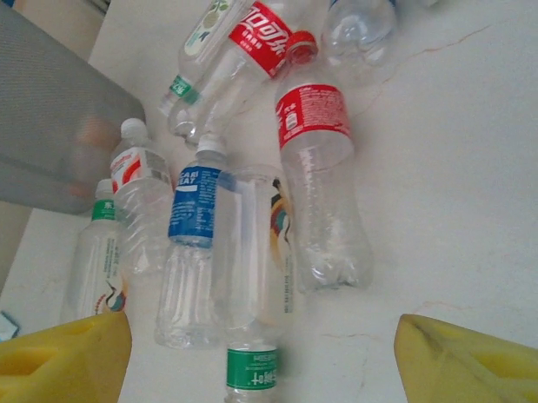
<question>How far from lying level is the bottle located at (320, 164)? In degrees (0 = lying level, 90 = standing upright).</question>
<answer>2°</answer>
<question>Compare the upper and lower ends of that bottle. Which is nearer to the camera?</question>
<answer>lower</answer>
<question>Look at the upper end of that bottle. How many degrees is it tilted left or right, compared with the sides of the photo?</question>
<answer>left by 8°</answer>
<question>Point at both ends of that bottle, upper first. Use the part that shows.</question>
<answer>(302, 31) and (336, 288)</answer>
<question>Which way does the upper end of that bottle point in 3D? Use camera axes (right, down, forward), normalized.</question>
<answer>x=-0.07, y=-0.94, z=0.33</answer>
